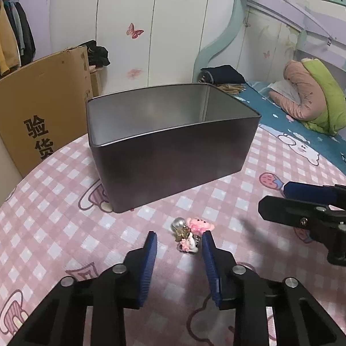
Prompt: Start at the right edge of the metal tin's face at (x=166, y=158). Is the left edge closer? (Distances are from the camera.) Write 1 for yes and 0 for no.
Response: 1

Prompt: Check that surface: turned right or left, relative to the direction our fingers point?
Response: Right

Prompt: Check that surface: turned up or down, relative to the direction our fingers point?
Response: Down

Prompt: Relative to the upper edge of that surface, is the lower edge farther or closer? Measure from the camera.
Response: Farther

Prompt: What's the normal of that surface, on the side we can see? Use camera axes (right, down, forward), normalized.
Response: x=0.43, y=0.64, z=-0.63

